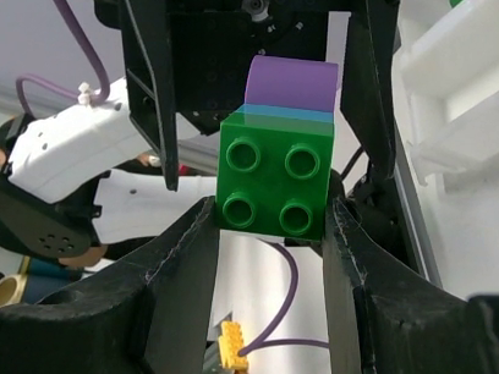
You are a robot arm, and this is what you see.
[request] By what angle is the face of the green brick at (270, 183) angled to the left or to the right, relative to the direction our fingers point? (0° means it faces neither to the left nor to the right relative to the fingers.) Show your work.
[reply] Normal (right, down, forward): (-0.10, 0.34, -0.94)
Fingers: (0.06, -0.82, 0.57)
Result: 1 degree to the left.
